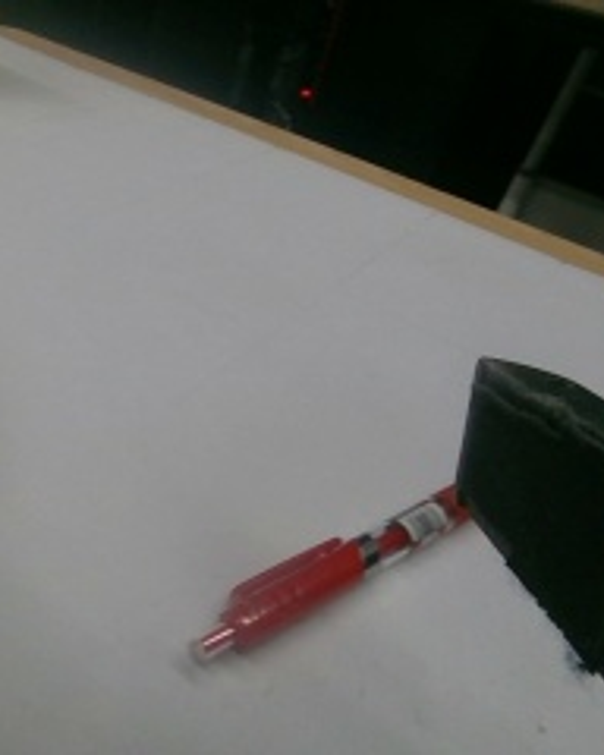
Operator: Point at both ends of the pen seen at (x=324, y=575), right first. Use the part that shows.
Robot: (x=463, y=501) and (x=188, y=646)
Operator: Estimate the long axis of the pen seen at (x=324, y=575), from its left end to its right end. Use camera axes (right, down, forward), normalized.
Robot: [0.73, -0.24, 0.64]
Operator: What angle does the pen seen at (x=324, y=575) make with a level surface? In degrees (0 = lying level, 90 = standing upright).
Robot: 1 degree.
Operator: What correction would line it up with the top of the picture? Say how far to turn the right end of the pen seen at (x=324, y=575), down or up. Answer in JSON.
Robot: {"turn": "down", "degrees": 28}
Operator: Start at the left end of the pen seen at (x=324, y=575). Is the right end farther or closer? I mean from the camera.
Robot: Farther.
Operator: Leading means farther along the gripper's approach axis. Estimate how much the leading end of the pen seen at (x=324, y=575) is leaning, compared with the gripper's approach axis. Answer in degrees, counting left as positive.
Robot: -58
